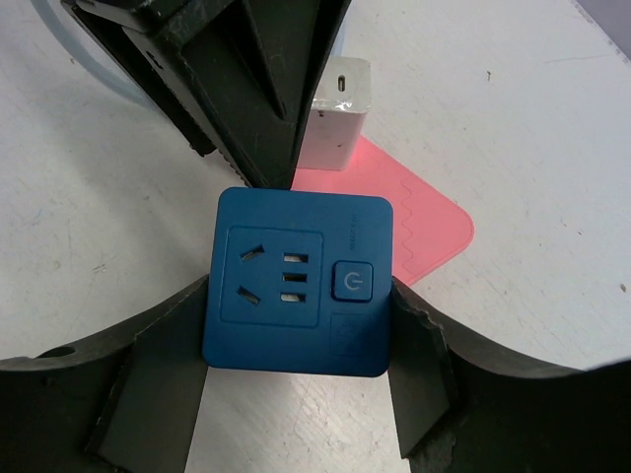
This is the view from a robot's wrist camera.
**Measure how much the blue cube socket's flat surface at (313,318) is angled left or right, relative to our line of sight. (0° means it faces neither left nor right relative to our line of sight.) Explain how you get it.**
Normal (right, down, forward): (0.03, -0.29, -0.96)
Result: Right by 1°

